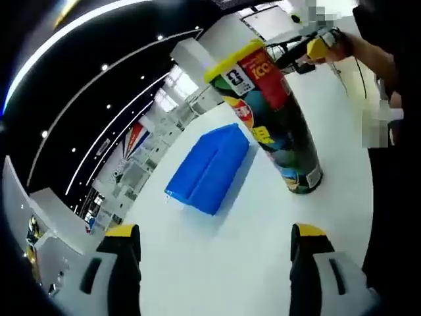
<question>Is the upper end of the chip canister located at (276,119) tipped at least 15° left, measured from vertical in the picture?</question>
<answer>Yes.</answer>
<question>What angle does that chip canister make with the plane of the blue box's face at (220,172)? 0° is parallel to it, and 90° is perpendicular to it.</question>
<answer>2°.</answer>
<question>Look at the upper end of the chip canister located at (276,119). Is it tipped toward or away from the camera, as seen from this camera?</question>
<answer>Toward the camera.</answer>
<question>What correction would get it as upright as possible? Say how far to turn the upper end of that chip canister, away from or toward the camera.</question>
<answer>0°.</answer>
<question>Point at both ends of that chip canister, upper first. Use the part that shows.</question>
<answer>(230,53) and (307,193)</answer>
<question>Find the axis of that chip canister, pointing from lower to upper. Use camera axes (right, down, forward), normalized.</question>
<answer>(-0.65, -0.64, -0.42)</answer>
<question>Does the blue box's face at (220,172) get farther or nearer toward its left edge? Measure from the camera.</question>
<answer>Nearer.</answer>
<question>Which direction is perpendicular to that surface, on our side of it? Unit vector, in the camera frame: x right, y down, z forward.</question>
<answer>(0.58, 0.00, -0.81)</answer>
